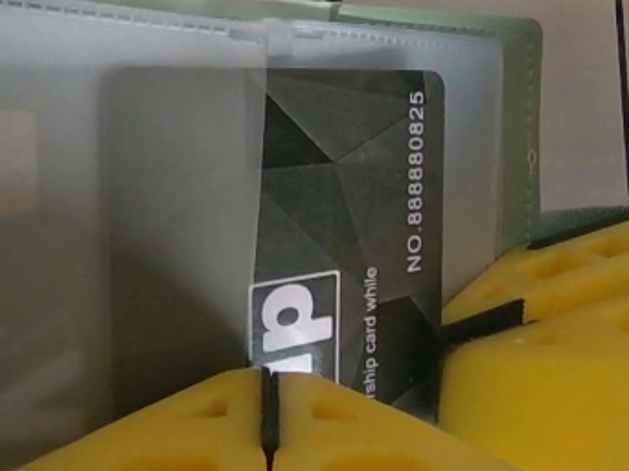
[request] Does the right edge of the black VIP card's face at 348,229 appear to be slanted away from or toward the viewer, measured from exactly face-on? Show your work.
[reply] Normal (right, down, forward): [0.65, 0.12, -0.75]
Result: Away from the viewer.
